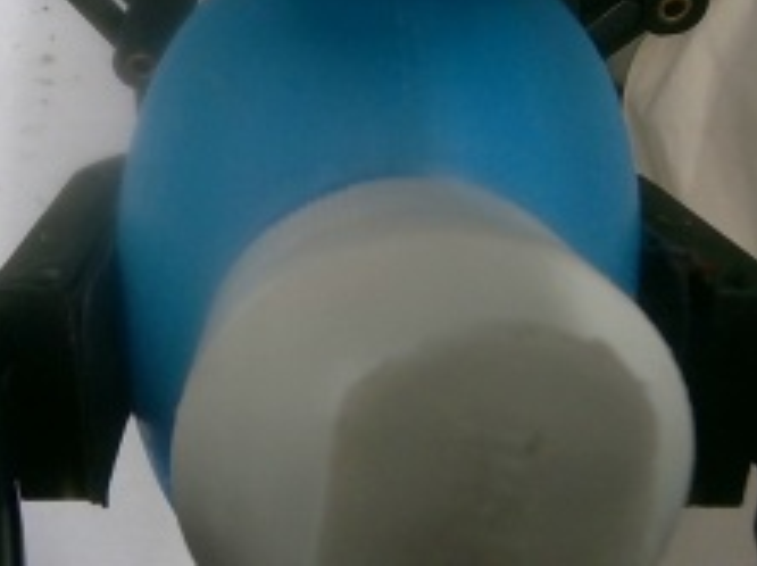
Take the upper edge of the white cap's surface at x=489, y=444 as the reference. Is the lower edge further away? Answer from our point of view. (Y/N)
Y
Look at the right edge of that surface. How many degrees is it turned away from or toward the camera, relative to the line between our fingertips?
3° away
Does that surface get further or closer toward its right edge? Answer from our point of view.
further
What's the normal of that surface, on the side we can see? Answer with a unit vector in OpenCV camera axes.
(0.17, 0.38, -0.91)
